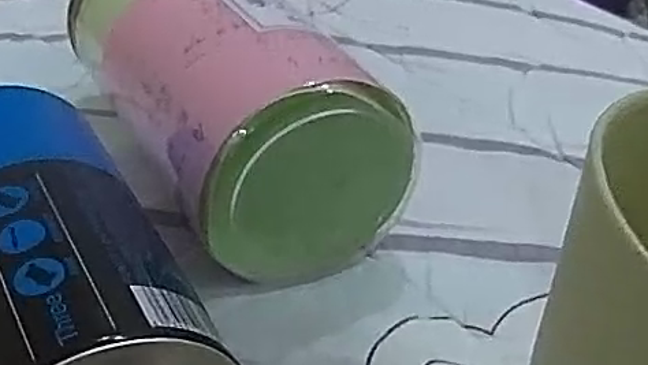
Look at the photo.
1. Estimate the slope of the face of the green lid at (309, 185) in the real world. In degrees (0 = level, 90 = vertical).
89 degrees
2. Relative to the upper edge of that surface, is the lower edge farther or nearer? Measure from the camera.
Farther
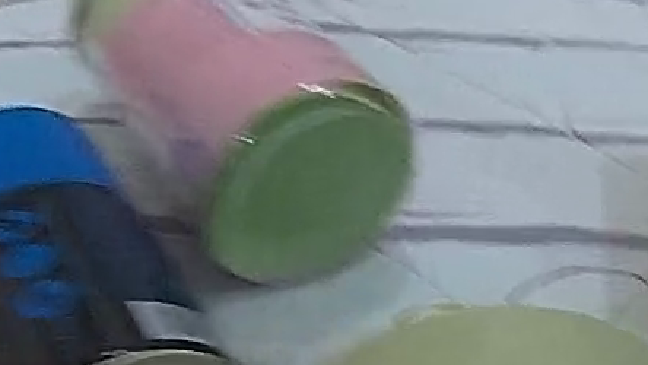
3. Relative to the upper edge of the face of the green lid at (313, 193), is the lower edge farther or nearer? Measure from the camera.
Farther
